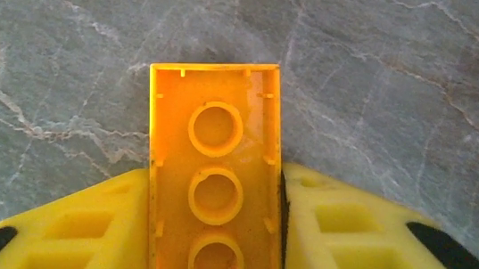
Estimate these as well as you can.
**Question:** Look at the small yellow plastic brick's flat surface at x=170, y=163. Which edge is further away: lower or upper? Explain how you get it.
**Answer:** Normal (right, down, forward): [0.14, 0.10, -0.99]
Result: lower

